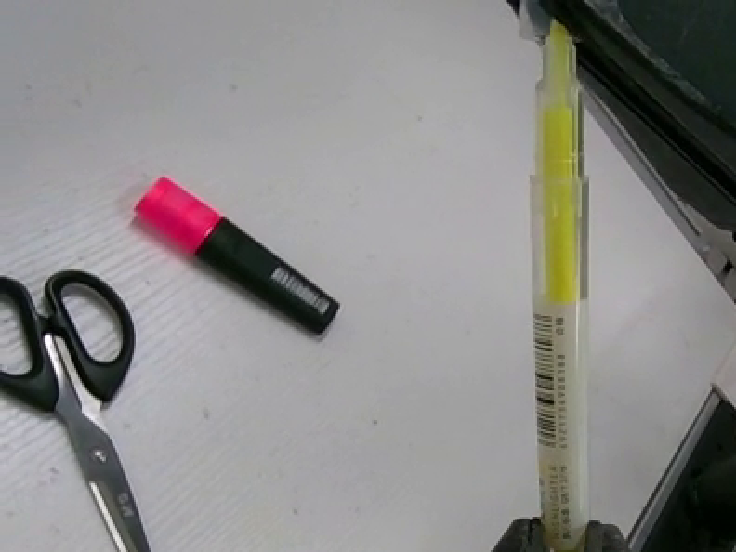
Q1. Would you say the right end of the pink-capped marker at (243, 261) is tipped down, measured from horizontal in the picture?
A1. Yes

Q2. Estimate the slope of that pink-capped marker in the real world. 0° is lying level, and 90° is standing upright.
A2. 3°

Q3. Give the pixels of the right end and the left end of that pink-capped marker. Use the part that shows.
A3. (329, 321) and (144, 193)

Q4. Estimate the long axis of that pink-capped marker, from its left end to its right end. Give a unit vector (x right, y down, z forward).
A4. x=0.80, y=0.59, z=0.13

